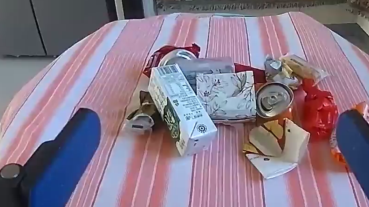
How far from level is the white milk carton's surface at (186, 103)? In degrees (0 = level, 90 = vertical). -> 16°
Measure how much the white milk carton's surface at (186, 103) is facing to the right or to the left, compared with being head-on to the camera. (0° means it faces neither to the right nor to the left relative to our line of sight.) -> 13° to the right
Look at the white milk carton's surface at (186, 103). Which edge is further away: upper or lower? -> The upper edge
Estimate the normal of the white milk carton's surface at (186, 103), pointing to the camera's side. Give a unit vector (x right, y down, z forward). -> [0.18, -0.62, -0.77]
